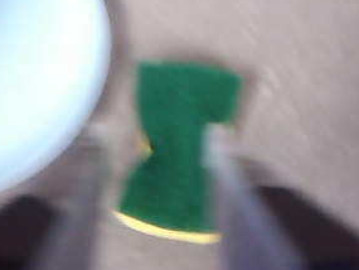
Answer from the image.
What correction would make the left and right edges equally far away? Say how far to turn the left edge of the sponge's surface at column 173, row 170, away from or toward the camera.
turn it 7° toward the camera

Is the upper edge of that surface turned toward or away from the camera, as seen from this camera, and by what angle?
8° away

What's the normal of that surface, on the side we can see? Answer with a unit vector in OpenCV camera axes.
x=-0.10, y=-0.20, z=-0.97

